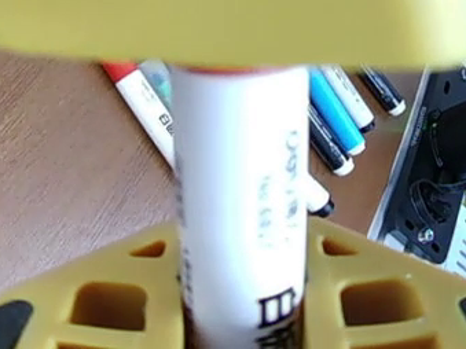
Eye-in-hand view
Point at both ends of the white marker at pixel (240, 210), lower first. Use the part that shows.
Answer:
(236, 348) and (244, 67)
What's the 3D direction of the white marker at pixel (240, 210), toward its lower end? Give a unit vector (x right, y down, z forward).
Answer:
x=-0.02, y=0.86, z=0.51
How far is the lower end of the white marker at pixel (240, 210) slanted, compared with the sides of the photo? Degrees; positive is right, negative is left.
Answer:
-2
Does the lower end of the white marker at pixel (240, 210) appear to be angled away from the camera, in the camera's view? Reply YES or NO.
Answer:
YES
